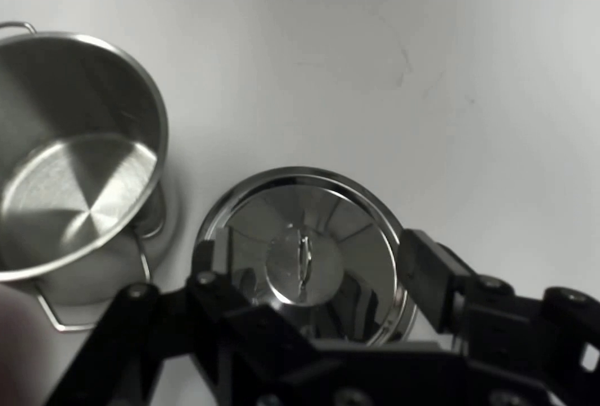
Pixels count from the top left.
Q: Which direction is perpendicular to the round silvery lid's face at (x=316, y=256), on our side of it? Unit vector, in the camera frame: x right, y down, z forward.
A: (0.12, -0.36, -0.92)
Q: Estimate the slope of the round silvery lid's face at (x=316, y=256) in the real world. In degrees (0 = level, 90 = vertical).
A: 2°.
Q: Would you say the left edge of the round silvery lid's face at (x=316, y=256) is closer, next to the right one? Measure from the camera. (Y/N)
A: Y
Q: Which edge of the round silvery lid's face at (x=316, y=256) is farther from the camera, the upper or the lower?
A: Upper.
